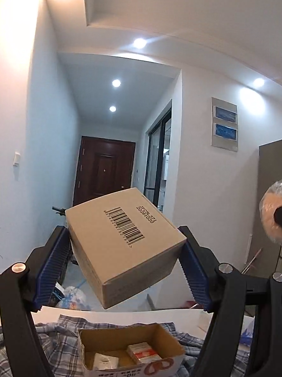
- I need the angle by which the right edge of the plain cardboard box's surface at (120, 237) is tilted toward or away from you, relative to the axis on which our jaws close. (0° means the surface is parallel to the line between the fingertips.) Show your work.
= Normal (right, down, forward): (0.11, -0.75, -0.65)
Line between the fingertips: (0.99, 0.00, 0.11)
Result: 2° away.
